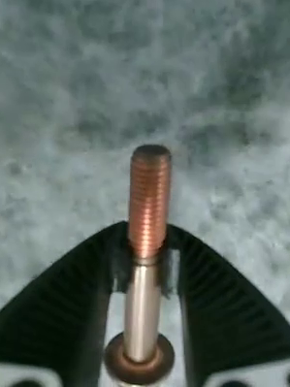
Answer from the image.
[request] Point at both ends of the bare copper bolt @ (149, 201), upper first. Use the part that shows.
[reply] (155, 144) and (143, 259)
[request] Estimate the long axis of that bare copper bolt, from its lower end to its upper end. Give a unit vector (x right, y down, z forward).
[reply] [0.08, -0.91, -0.41]
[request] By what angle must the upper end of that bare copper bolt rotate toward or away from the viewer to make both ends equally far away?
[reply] Turn it 26° away from the viewer.
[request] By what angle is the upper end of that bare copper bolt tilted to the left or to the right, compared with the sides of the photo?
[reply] 5° to the right.
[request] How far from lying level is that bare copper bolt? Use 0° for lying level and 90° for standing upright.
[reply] 0°.
